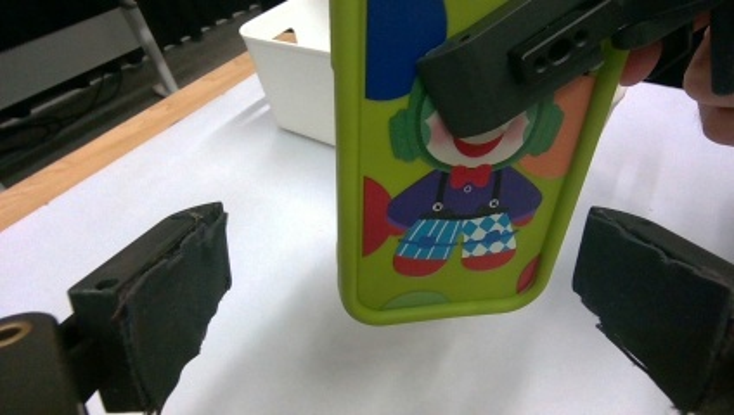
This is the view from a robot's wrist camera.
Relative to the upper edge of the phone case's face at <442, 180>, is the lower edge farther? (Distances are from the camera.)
Yes.
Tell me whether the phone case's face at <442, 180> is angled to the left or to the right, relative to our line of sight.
To the right.
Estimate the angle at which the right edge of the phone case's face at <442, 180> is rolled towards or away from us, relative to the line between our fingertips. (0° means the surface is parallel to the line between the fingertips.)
8° away from us.
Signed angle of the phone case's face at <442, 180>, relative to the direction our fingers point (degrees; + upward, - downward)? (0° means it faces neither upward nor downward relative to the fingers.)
-14
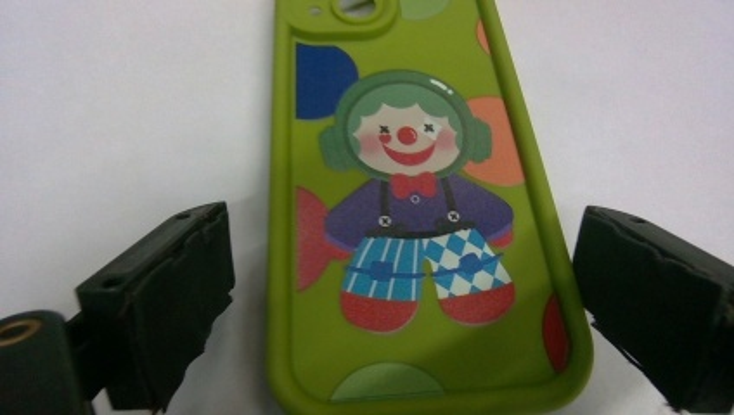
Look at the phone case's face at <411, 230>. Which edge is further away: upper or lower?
The upper edge.
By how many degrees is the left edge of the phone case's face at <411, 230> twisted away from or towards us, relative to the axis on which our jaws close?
2° towards us.
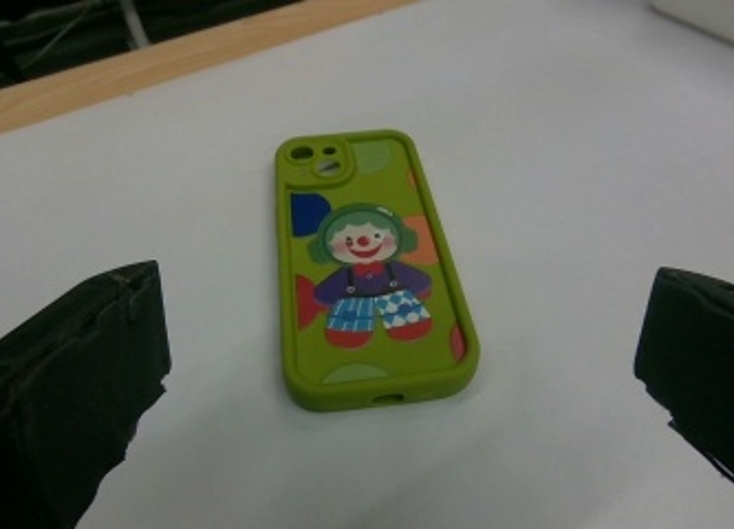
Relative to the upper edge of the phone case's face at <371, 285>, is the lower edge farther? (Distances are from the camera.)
No.
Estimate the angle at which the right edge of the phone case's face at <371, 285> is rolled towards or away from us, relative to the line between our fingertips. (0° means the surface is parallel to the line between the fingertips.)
1° towards us.
